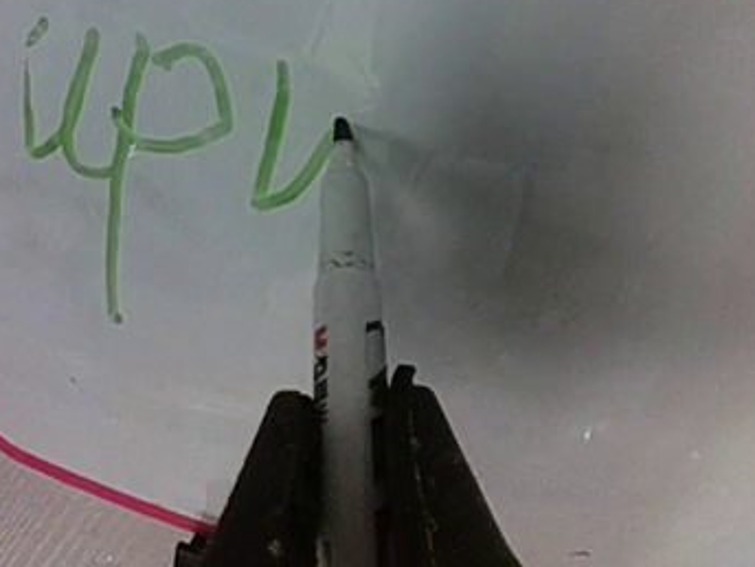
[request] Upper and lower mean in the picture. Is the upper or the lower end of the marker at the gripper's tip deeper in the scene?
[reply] Upper
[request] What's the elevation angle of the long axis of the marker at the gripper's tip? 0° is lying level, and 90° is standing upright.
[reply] 27 degrees
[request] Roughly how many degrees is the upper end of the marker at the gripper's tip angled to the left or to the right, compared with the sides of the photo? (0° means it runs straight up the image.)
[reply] Left by 1 degree
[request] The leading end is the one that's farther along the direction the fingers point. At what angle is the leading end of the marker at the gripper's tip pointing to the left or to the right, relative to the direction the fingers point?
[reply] Left by 1 degree
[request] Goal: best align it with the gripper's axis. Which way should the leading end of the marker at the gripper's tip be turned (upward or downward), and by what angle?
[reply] Turn it down by 3 degrees
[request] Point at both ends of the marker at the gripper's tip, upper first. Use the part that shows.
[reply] x=342, y=119 and x=353, y=566
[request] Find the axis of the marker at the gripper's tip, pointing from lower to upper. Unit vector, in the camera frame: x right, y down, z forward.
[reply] x=-0.05, y=-0.74, z=0.67
